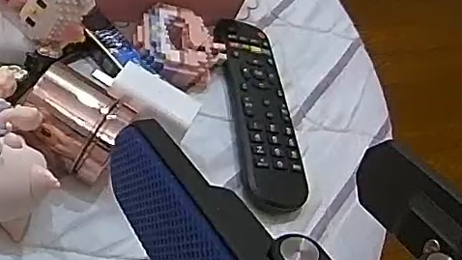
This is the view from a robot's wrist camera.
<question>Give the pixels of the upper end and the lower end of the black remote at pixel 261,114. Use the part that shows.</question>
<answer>238,14 and 277,216</answer>
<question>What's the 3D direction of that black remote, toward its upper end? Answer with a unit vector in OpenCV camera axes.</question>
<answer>[-0.15, -0.77, 0.62]</answer>
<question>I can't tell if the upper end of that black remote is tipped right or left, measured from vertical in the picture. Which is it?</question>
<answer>Left.</answer>
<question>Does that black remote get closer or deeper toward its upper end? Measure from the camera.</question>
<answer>Deeper.</answer>
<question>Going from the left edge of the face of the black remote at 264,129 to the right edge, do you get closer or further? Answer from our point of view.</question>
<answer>Further.</answer>
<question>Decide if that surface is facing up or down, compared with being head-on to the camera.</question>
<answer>Up.</answer>
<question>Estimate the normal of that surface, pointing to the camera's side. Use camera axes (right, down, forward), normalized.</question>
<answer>[0.45, -0.61, -0.65]</answer>
